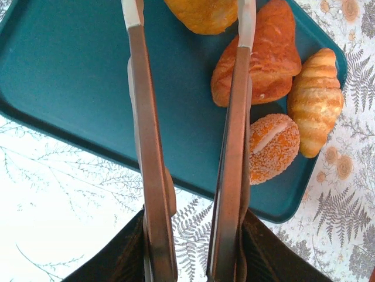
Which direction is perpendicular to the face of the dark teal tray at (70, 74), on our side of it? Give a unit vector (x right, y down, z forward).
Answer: x=0.39, y=0.09, z=-0.92
